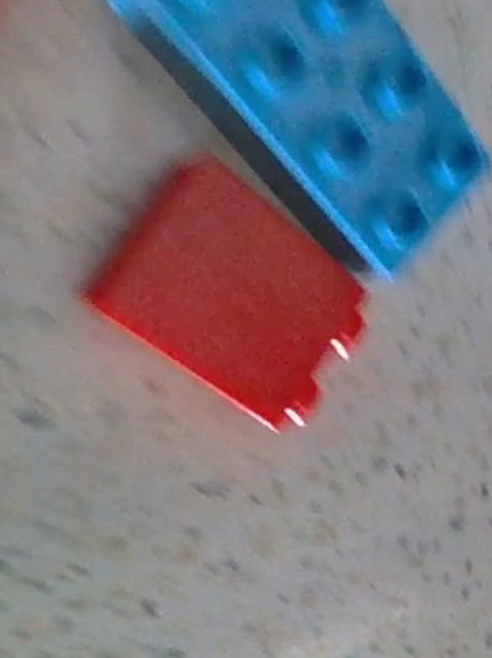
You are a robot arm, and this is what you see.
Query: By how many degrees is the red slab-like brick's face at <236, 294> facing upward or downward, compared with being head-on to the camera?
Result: 0°
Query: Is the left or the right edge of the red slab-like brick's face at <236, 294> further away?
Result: right
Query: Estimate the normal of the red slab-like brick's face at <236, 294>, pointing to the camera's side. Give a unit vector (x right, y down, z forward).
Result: x=0.28, y=0.04, z=-0.96
